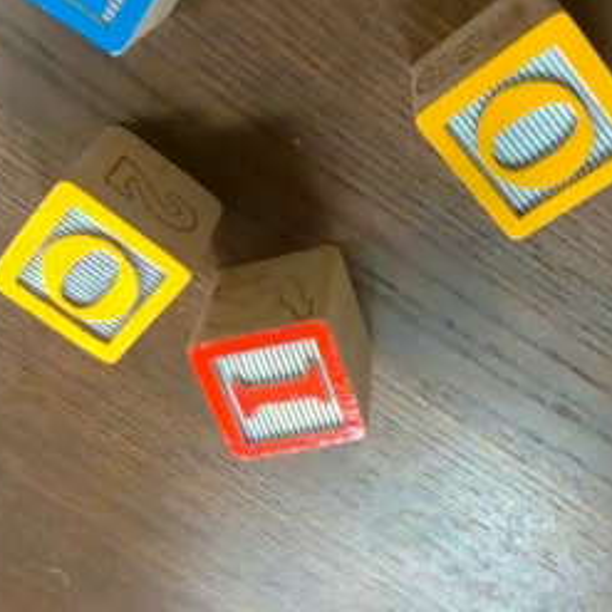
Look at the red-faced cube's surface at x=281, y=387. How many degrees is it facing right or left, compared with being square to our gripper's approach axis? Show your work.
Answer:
Normal (right, down, forward): [-0.09, 0.54, -0.84]
Fingers: [0.02, -0.59, 0.81]
Result: left by 4 degrees
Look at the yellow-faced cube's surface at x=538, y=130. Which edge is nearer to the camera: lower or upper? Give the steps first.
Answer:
Normal (right, down, forward): [-0.11, 0.54, -0.83]
Result: upper
